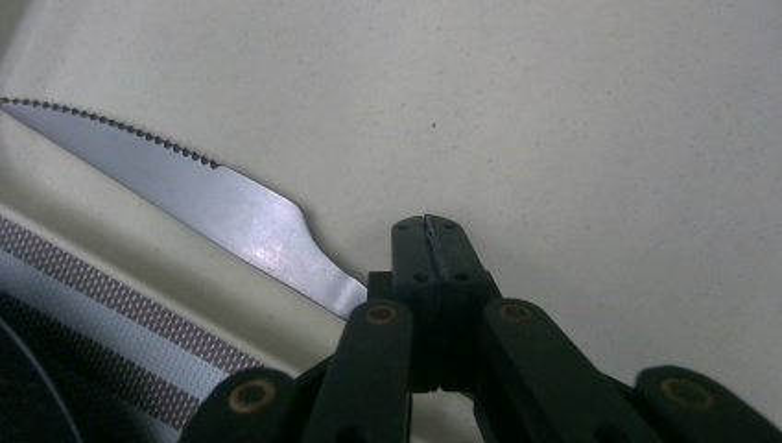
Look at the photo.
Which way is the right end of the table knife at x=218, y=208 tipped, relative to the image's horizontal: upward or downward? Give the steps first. Ends: right x=366, y=295; left x=11, y=86
Result: down
